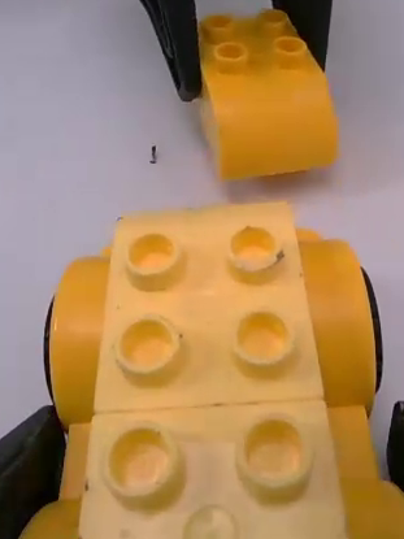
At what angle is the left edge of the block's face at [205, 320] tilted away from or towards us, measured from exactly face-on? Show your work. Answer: Normal (right, down, forward): (-0.11, -0.56, -0.82)
Result: 7 deg away from us
